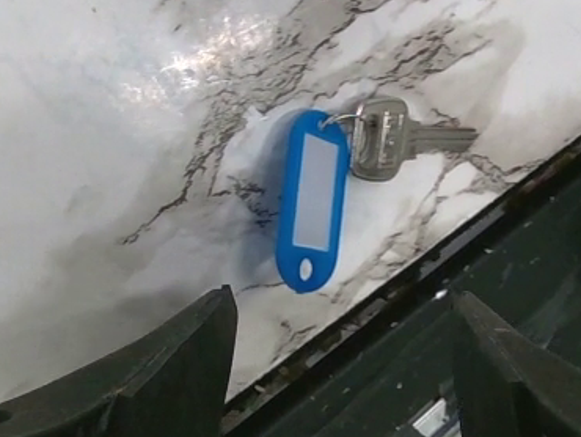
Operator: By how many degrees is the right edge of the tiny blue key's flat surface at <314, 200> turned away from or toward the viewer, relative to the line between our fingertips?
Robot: away by 47°
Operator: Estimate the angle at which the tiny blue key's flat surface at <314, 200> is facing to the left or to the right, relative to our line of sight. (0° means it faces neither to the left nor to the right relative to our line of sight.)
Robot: right by 43°
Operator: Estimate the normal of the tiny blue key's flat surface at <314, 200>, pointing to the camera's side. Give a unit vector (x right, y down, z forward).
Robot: [0.65, -0.04, -0.76]
